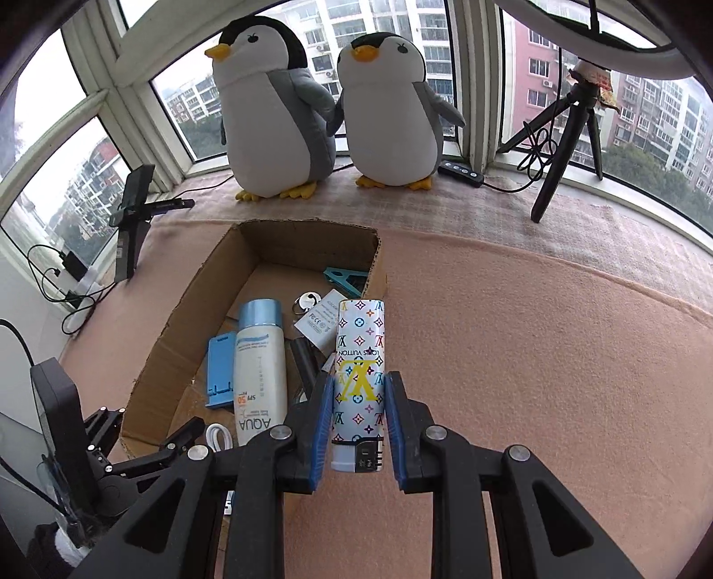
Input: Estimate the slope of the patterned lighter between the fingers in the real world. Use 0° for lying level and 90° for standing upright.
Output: 10 degrees
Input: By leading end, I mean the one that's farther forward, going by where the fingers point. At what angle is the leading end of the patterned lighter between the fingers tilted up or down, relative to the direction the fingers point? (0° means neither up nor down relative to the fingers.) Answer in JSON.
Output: {"direction": "up", "degrees": 54}
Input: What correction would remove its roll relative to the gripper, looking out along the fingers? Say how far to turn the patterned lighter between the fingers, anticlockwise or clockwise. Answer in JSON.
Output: {"turn": "anticlockwise", "degrees": 3}
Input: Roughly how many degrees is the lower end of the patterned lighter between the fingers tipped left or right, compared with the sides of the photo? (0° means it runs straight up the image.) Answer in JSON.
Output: {"direction": "left", "degrees": 2}
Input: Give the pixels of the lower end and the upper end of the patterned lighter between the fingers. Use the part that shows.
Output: (356, 472) and (363, 299)
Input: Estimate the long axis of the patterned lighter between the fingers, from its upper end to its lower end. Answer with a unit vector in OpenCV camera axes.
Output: [-0.04, 0.90, -0.43]
